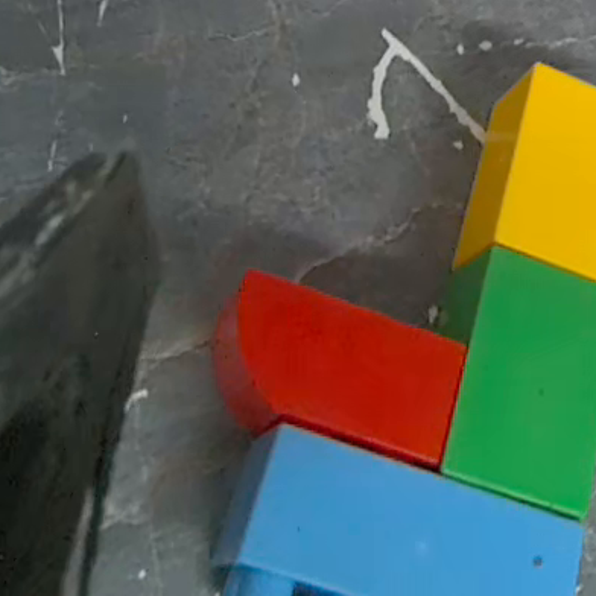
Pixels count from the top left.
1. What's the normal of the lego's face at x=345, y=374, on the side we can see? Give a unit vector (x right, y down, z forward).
(0.19, -0.16, -0.97)
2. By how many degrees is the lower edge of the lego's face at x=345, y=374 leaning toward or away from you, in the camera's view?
Toward by 6 degrees
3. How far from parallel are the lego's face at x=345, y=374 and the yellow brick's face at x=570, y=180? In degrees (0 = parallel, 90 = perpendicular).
2 degrees
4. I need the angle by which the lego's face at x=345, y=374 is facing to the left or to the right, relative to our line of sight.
Right by 13 degrees
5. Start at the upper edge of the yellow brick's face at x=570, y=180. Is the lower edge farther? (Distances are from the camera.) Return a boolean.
False
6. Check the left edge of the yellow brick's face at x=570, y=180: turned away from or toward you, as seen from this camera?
Toward
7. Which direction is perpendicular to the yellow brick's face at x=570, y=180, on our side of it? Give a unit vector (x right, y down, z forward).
(0.15, -0.13, -0.98)
